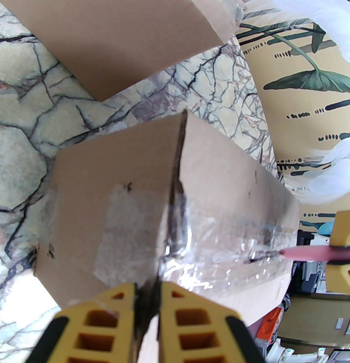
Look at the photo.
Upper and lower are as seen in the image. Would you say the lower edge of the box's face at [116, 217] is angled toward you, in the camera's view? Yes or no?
Yes.
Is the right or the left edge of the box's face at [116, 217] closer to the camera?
The right edge.
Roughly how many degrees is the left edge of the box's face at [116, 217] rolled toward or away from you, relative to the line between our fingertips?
Away from me by 51°.
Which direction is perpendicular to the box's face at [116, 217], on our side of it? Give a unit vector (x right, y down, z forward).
x=-0.66, y=-0.23, z=-0.71
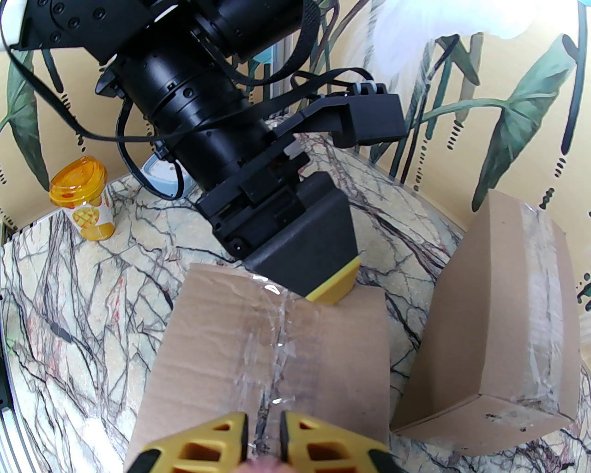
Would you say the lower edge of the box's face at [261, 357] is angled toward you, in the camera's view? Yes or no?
Yes.
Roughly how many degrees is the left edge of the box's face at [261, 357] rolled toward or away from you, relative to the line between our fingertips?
Toward me by 1°.
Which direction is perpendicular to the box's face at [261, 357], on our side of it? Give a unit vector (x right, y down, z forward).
x=0.08, y=-0.67, z=-0.73
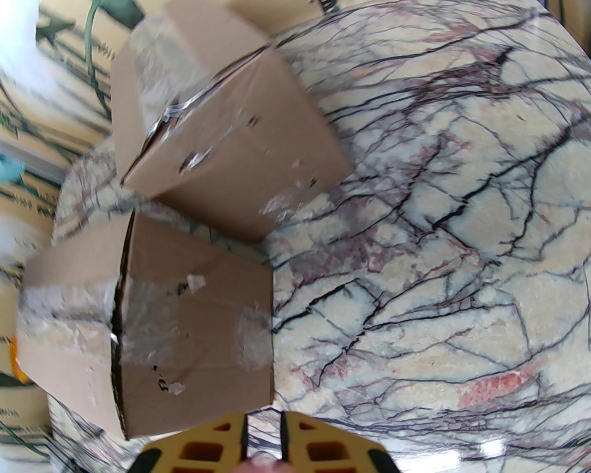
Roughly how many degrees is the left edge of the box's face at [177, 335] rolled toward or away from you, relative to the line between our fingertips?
Toward me by 60°.
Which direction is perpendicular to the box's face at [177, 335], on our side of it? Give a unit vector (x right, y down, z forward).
x=0.90, y=-0.15, z=-0.40
